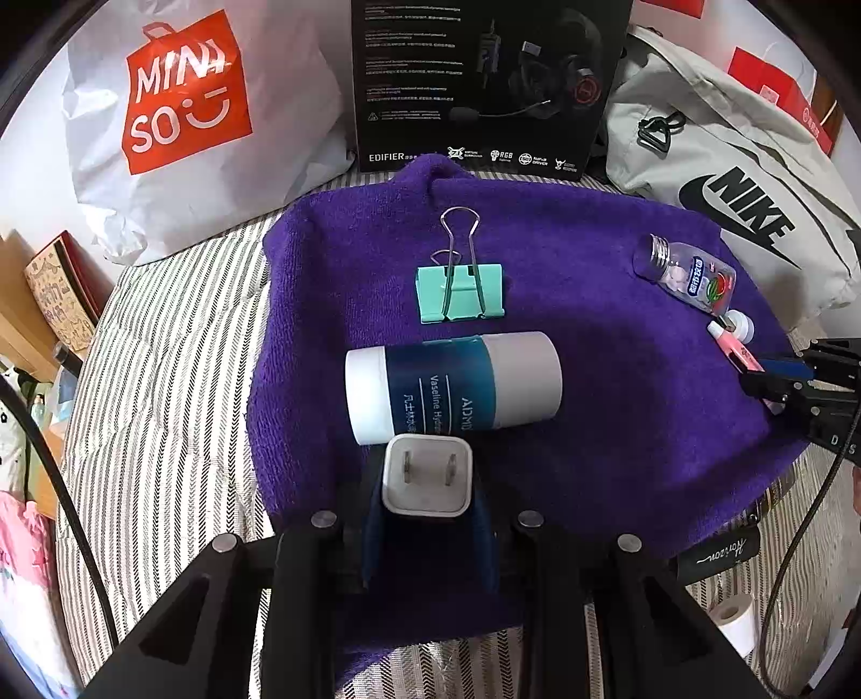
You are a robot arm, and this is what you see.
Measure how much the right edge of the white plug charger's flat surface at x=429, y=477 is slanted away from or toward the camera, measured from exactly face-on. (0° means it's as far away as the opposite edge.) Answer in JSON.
{"direction": "away", "degrees": 3}
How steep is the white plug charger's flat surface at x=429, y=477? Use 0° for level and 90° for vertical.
4 deg
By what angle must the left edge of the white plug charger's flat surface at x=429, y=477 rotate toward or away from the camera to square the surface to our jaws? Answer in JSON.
{"turn": "away", "degrees": 2}
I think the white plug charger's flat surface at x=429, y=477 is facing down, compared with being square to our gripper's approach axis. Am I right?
no
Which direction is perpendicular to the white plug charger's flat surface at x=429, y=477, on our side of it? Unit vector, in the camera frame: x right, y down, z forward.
[0.06, -0.48, -0.88]
